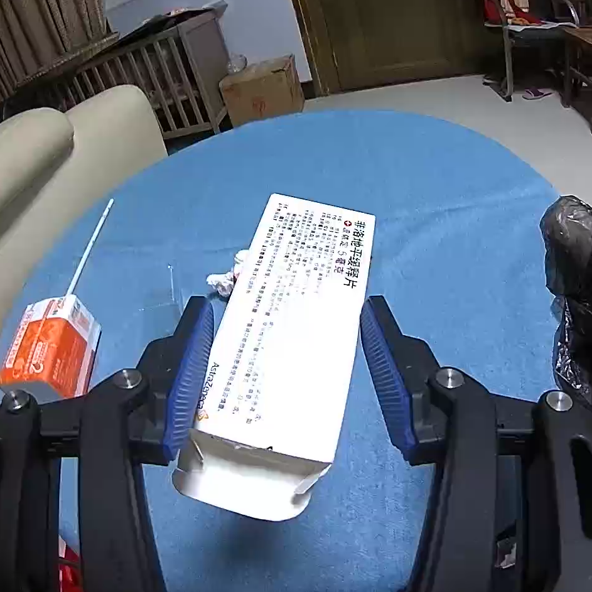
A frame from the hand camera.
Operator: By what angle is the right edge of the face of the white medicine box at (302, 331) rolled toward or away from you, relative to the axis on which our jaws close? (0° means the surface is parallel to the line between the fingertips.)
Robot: 2° toward
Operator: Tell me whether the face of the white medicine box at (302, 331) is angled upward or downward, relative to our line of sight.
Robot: up
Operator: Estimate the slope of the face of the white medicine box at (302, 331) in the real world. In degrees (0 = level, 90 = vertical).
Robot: 15°
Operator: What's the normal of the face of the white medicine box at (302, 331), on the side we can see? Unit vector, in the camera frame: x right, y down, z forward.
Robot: [0.00, -0.59, -0.81]
